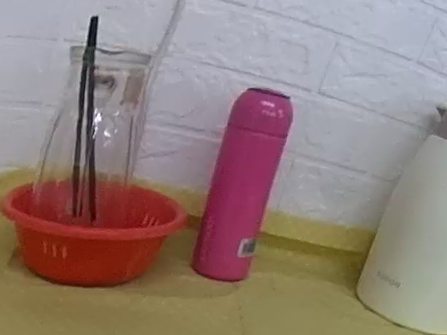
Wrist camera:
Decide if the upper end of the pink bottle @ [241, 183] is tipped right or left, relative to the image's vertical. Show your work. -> Ends: upper [270, 90]; lower [216, 279]
Result: Right.
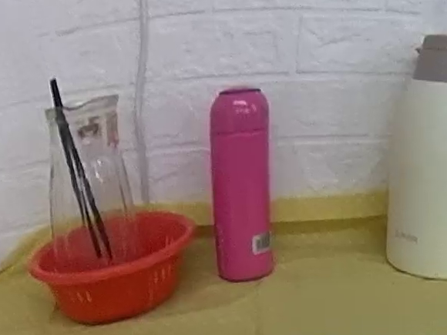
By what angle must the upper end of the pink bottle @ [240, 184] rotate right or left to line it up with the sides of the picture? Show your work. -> Ends: upper [238, 88]; lower [248, 280]
Result: Turn it right by 3 degrees.
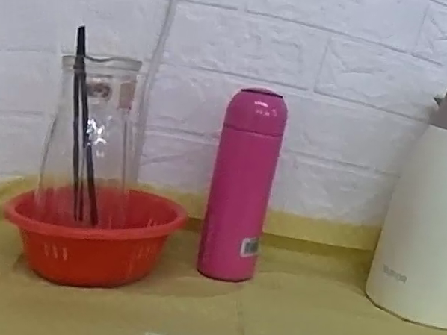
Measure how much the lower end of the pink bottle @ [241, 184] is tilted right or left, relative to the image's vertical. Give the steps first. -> Ends: lower [224, 280]; upper [262, 89]
Result: Left by 11 degrees.
